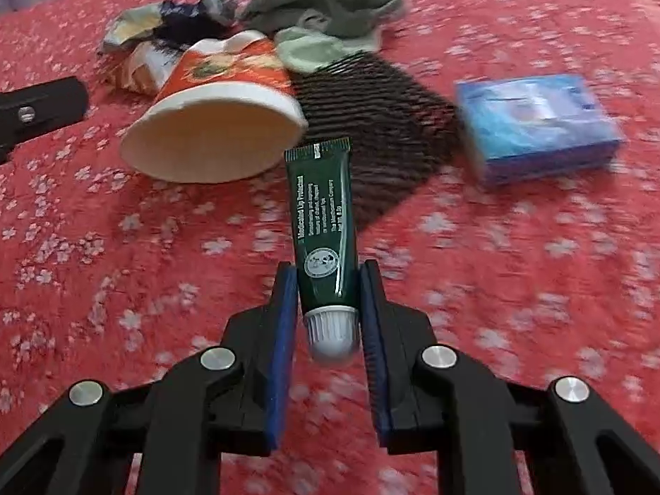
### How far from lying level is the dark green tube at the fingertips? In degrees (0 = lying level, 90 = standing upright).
10 degrees

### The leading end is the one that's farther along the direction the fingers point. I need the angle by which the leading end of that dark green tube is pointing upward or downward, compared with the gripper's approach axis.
upward by 42 degrees

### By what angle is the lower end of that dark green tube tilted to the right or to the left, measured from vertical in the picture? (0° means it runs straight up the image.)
to the right by 5 degrees

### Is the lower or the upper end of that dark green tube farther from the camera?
the upper end

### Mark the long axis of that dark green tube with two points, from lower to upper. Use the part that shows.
<337, 361> and <317, 139>

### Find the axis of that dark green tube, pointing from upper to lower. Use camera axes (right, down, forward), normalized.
(0.08, 0.92, -0.39)

